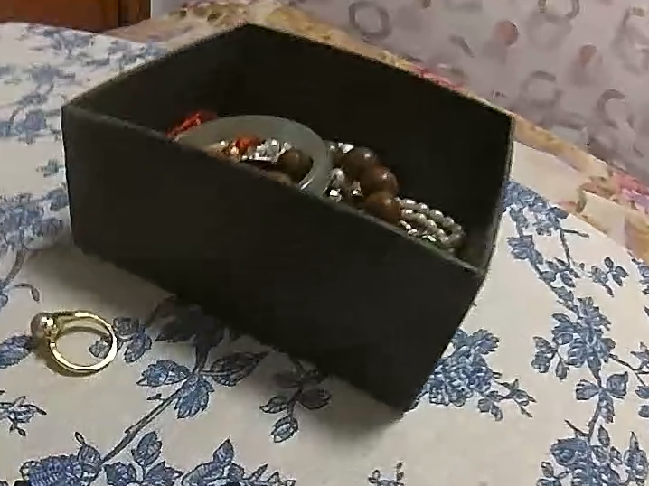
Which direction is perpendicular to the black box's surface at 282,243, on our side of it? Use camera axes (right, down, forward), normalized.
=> [-0.37, 0.50, -0.78]
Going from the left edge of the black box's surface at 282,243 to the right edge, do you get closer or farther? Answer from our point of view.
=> Closer.
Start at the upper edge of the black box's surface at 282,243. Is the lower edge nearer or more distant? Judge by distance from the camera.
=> More distant.
